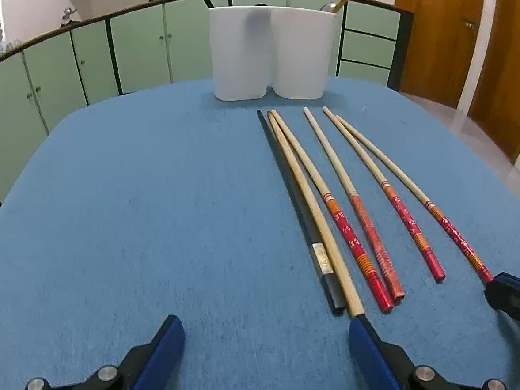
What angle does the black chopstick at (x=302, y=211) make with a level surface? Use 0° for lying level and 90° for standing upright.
1°
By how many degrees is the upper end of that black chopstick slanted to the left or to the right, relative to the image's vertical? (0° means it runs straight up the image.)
22° left
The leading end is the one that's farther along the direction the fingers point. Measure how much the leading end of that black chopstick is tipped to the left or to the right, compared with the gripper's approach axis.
12° left
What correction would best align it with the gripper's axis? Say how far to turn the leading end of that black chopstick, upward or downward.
turn it 35° down
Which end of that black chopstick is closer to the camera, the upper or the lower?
lower
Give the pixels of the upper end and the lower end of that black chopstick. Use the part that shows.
(x=258, y=109) and (x=341, y=314)
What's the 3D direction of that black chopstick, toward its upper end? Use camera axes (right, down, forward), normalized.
(-0.16, -0.61, 0.77)
